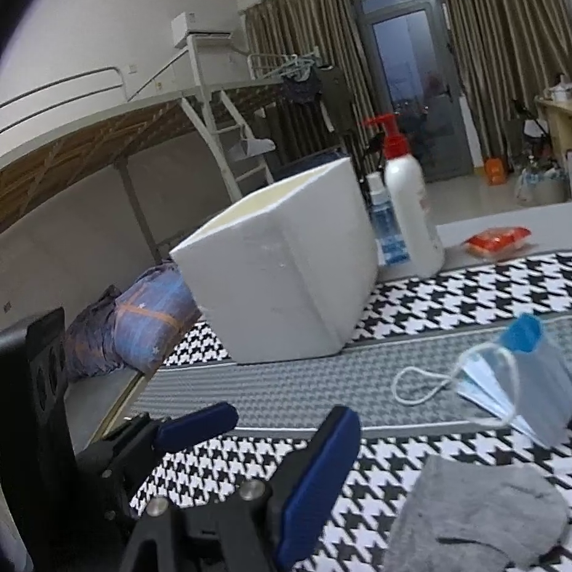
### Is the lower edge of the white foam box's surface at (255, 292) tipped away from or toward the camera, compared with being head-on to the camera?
away

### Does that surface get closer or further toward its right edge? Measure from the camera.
closer

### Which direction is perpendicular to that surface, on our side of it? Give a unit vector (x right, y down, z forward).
[-0.46, 0.53, -0.71]

